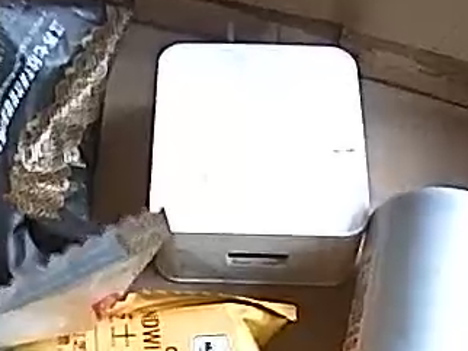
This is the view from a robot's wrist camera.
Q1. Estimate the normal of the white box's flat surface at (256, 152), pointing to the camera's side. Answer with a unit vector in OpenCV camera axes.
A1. x=0.00, y=-0.52, z=-0.85

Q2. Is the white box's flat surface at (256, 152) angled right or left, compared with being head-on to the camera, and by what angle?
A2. 1° right

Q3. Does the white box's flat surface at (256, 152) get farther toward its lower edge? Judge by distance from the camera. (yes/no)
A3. no

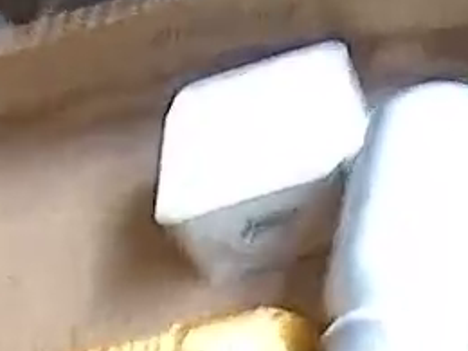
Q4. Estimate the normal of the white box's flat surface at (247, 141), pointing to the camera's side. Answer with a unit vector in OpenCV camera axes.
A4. x=-0.39, y=-0.70, z=-0.60

